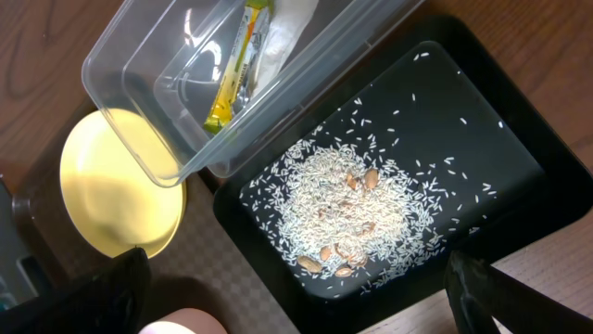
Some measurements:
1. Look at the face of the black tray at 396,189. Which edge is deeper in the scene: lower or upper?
the lower edge
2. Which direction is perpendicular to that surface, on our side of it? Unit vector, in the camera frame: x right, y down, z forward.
[-0.28, 0.14, -0.95]
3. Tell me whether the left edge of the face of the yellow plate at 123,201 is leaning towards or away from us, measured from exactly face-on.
away from us
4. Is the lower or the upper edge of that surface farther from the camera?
the lower edge
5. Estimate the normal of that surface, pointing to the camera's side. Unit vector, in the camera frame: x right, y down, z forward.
[-0.27, 0.14, -0.95]
